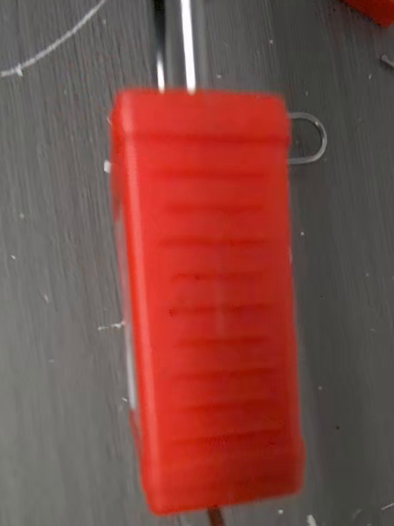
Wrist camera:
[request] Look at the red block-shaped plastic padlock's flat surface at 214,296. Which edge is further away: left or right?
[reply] The right edge
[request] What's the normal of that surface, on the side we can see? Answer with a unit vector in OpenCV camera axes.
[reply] (0.16, -0.10, -0.98)
